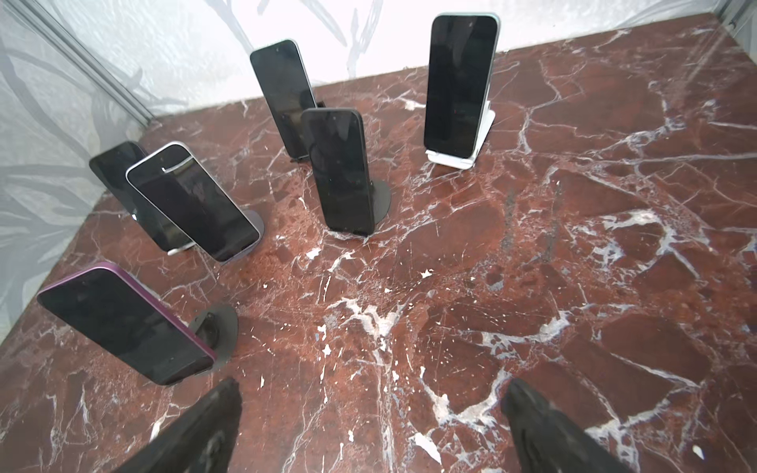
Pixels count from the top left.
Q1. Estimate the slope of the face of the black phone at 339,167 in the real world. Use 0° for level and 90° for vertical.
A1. 67 degrees

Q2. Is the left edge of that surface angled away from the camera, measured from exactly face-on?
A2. yes

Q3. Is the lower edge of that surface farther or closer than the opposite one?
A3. farther

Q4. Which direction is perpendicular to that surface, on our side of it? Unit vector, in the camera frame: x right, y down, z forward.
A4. (-0.34, 0.60, -0.72)

